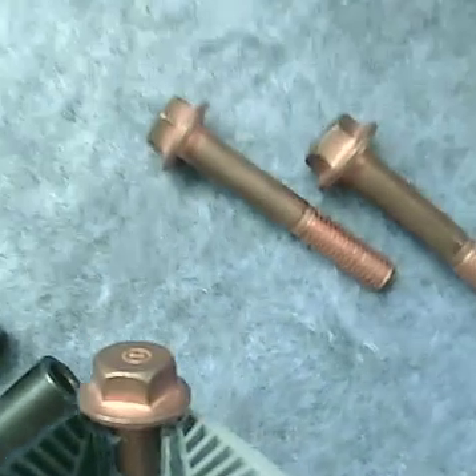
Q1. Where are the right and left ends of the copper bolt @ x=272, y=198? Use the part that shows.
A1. x=390, y=281 and x=158, y=116

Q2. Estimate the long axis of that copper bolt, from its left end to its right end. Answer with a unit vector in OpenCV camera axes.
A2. x=0.81, y=0.57, z=0.11

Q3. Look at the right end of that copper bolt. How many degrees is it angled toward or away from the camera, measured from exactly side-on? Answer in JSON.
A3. {"direction": "away", "degrees": 7}

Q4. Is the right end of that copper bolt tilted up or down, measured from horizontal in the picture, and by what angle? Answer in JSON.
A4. {"direction": "down", "degrees": 35}

